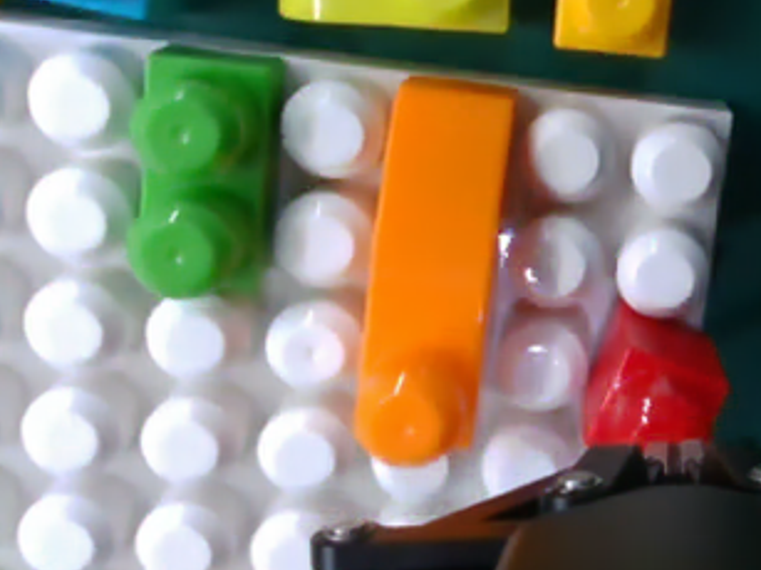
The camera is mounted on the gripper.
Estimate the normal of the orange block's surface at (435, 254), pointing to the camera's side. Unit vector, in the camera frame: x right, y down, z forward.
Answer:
[-0.17, 0.12, -0.98]
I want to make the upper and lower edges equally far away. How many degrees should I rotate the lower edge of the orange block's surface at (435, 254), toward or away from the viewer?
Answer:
turn it 5° toward the viewer
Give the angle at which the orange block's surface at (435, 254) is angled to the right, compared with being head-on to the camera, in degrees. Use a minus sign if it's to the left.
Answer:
-7
